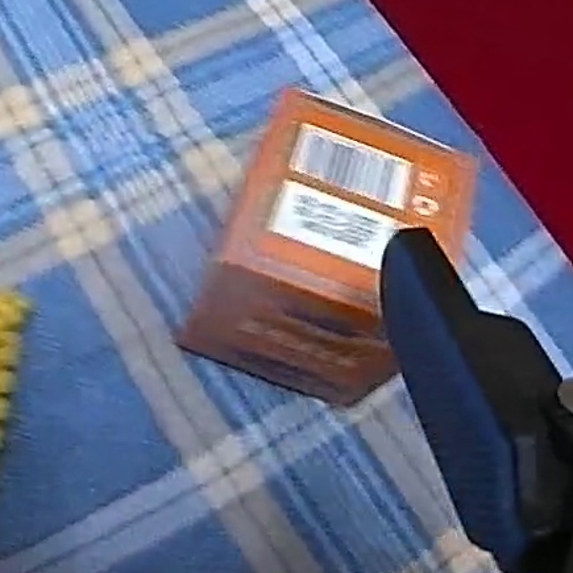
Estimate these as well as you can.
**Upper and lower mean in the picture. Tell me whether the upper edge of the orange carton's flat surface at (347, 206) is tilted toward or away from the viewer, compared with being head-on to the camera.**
Away from the viewer

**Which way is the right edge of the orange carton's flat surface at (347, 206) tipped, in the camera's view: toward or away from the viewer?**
Away from the viewer

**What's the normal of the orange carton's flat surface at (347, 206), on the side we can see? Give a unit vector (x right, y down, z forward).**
[0.26, -0.35, -0.90]

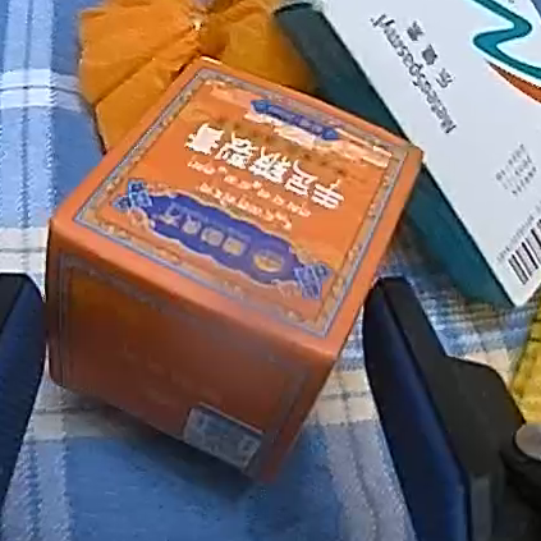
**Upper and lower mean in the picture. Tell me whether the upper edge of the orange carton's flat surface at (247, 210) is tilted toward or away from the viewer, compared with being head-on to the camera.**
Away from the viewer

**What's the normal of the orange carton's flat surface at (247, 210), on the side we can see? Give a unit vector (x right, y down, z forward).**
[0.18, -0.55, -0.82]

